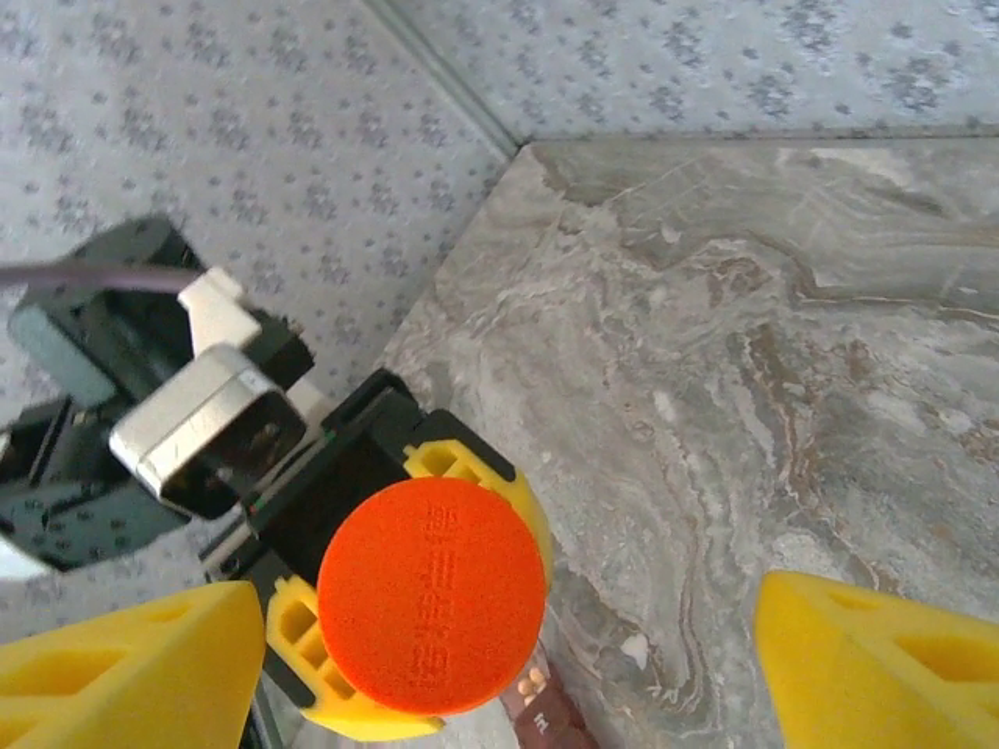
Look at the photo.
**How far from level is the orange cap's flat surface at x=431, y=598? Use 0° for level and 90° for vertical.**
43 degrees

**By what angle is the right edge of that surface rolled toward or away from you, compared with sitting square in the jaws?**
away by 3 degrees

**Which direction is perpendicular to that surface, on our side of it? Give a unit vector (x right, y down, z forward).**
(0.04, -0.45, -0.89)

